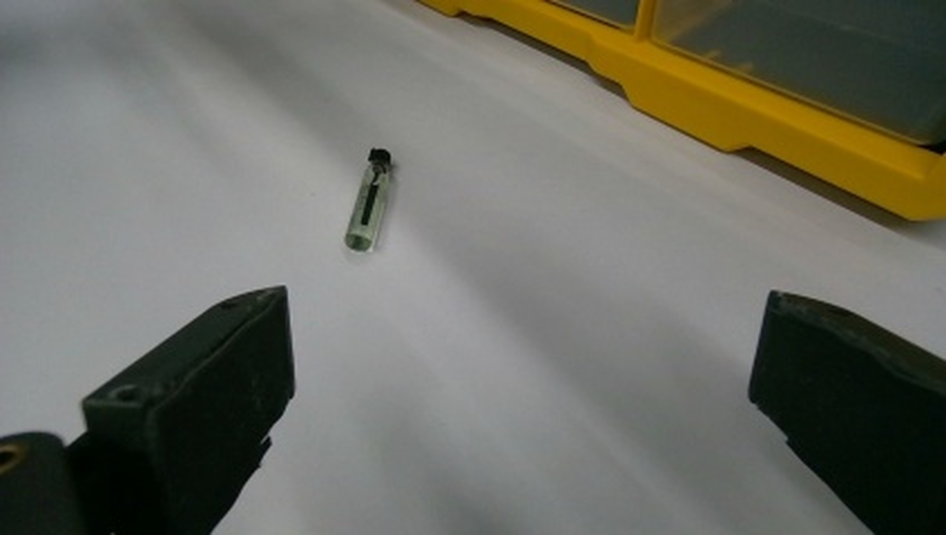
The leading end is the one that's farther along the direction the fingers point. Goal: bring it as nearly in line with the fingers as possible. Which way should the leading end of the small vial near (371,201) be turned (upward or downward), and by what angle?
Turn it 36° downward
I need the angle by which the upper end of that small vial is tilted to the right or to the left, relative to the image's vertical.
15° to the right
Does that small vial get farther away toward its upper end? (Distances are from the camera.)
Yes
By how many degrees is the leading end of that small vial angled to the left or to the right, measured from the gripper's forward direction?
5° to the right
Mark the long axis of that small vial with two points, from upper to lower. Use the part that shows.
(384,150) and (358,251)
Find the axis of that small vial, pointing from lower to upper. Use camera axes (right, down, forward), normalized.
(0.06, -0.80, 0.59)
